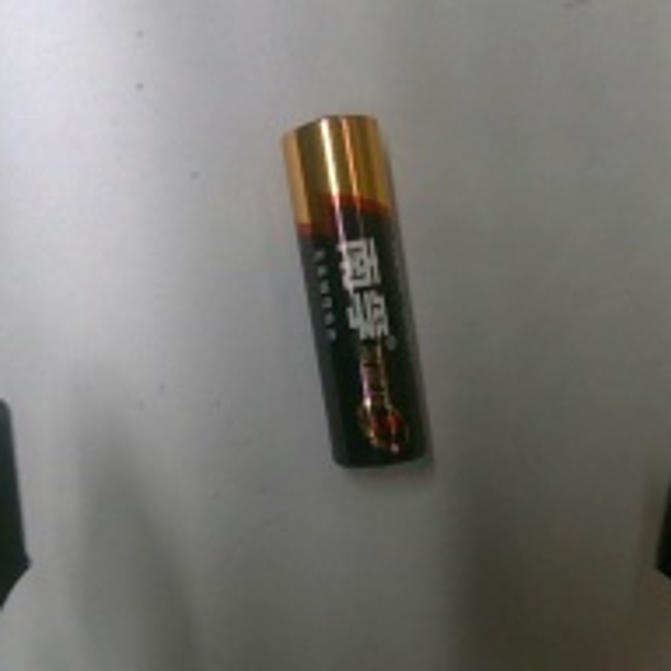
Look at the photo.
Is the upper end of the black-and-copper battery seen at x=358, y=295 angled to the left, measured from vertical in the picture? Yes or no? Yes
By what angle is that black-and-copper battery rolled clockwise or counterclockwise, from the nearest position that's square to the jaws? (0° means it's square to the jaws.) 10° CCW
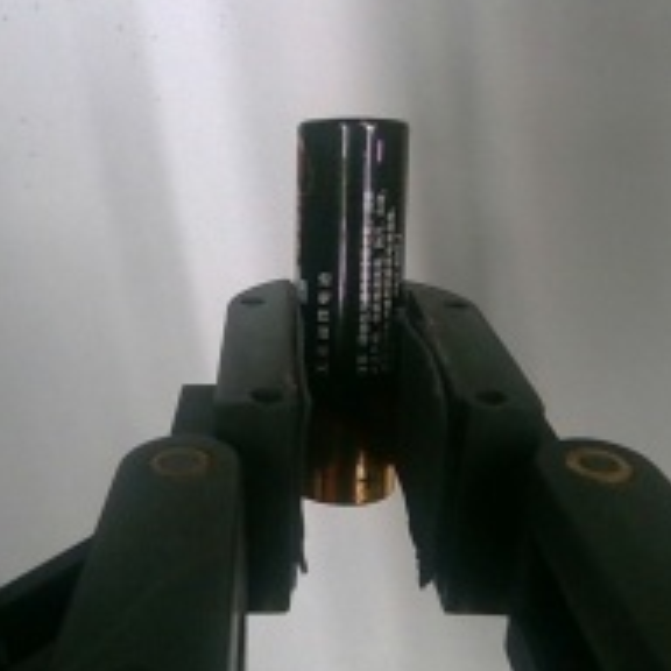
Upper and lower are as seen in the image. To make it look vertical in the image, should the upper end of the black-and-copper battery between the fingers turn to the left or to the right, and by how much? 0°
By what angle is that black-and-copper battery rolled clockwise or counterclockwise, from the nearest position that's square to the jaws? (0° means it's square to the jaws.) 1° CCW
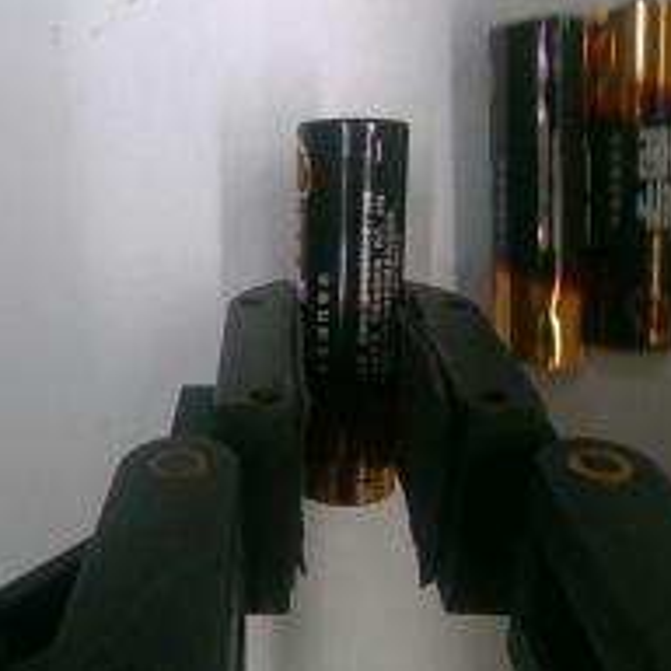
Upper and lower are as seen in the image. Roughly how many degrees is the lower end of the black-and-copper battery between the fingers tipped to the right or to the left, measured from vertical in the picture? 0°
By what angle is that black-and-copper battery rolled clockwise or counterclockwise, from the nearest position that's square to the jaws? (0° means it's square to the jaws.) 2° CCW
